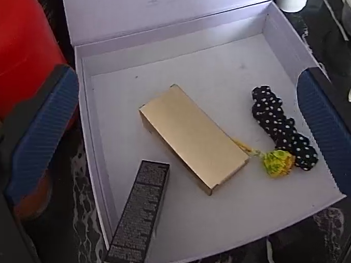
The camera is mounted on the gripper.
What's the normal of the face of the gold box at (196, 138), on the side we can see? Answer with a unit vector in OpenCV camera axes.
x=-0.02, y=-0.37, z=-0.93
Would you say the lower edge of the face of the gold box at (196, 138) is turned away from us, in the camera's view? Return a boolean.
false
